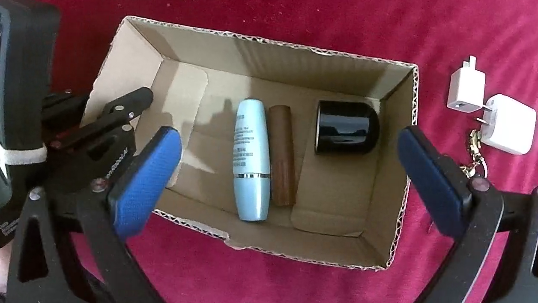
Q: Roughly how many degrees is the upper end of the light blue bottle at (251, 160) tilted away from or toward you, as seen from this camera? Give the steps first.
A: Ends: upper (250, 98); lower (252, 221)
Axis, lower to upper (right, down, forward): [-0.02, -0.99, 0.11]
Result: away from me by 4°
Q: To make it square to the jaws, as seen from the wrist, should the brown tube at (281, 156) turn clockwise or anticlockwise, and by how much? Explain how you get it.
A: Ends: upper (278, 105); lower (285, 207)
Axis, lower to upper (right, down, forward): [-0.06, -1.00, 0.03]
Fingers: [0.08, -0.60, 0.80]
Result: turn it clockwise by 6°
